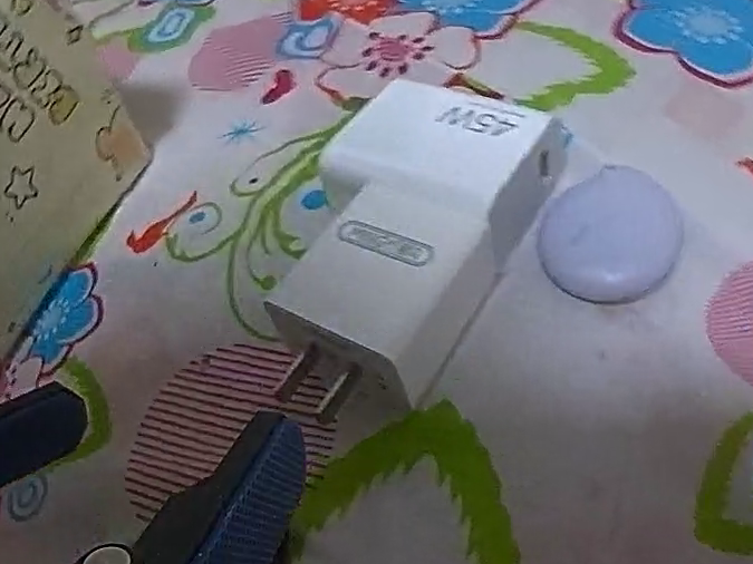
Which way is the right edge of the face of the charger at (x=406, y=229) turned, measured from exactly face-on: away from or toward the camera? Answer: Toward the camera
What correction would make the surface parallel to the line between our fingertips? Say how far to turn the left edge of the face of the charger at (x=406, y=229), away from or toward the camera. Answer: Turn it 3 degrees toward the camera
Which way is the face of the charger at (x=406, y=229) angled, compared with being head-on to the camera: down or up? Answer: Up
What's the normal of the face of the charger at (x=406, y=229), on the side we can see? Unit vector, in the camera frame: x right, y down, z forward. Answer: x=-0.23, y=-0.60, z=-0.77
